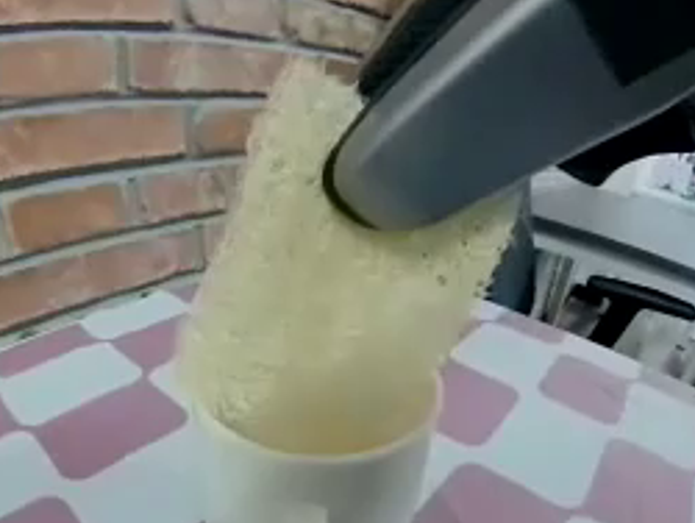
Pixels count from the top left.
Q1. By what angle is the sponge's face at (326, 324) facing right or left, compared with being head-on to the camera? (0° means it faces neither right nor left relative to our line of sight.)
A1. 3 degrees right

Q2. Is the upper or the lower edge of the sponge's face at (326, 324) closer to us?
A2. upper

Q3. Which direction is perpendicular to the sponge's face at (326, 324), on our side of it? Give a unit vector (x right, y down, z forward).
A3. (0.10, 0.18, -0.98)

